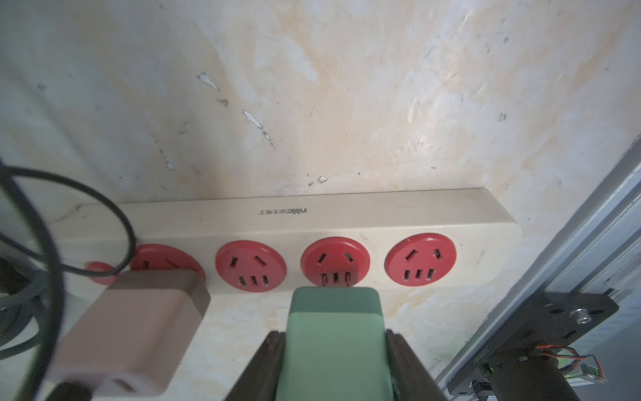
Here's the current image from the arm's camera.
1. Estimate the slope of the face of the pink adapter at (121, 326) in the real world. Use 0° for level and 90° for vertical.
89 degrees
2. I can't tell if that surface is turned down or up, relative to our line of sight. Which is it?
up
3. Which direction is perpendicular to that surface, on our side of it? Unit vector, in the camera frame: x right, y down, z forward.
[-0.05, -0.81, -0.59]
